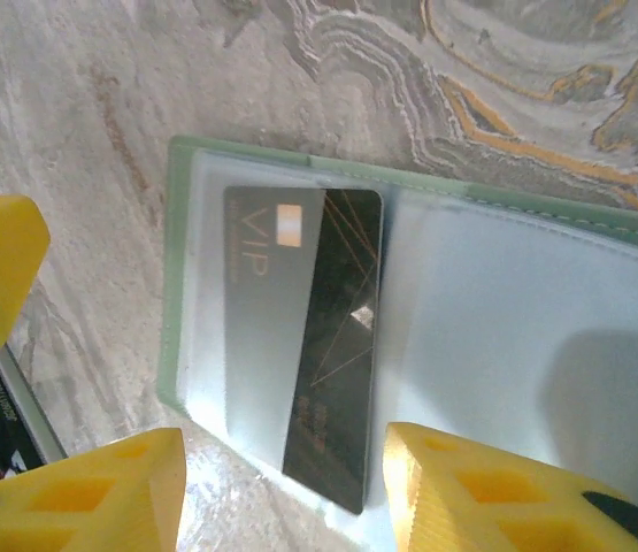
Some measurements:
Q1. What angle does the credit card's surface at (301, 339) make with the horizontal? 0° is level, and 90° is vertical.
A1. 2°.

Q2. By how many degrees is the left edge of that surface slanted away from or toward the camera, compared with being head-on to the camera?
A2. 41° away.

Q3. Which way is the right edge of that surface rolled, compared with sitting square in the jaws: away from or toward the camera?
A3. Toward.

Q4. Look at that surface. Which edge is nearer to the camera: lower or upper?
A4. Upper.

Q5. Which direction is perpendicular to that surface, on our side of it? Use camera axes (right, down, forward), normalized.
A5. [-0.61, 0.13, -0.78]

